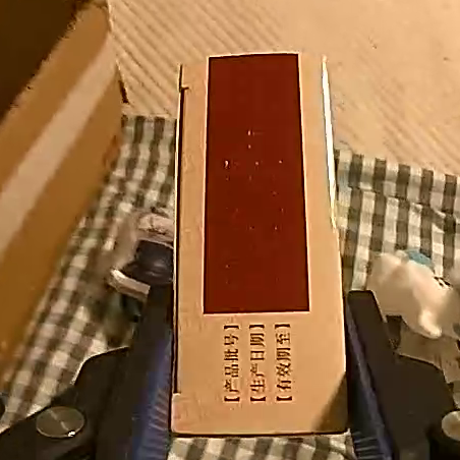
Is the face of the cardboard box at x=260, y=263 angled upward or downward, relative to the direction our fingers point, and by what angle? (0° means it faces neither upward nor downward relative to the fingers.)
39° up
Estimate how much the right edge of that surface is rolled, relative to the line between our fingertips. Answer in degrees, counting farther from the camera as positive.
-5
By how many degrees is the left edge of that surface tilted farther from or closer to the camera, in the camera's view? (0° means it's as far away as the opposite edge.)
5° farther
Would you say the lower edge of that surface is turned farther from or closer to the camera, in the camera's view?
closer
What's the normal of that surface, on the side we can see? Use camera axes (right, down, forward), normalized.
[-0.13, -0.27, -0.95]
